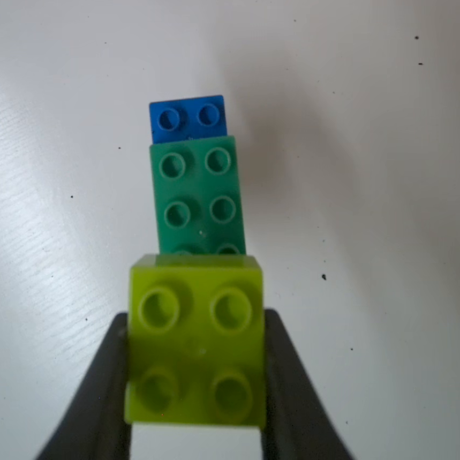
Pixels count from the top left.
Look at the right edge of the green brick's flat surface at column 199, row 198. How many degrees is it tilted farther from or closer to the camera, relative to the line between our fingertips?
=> closer by 2°
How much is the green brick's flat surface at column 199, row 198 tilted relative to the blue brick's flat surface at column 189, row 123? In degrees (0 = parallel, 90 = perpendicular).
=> 5°
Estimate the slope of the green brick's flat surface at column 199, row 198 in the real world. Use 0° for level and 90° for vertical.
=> 6°
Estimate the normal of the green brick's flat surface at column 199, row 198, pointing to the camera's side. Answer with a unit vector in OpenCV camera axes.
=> (0.08, 0.19, -0.98)
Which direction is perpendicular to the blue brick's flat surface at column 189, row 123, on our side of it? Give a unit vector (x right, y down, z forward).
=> (0.16, 0.20, -0.97)
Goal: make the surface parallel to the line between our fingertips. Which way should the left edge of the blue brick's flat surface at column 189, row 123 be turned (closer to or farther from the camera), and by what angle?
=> turn it farther from the camera by 3°
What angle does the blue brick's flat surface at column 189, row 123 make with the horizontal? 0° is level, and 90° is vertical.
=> 1°
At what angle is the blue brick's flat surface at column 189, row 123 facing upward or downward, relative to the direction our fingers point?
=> up by 28°
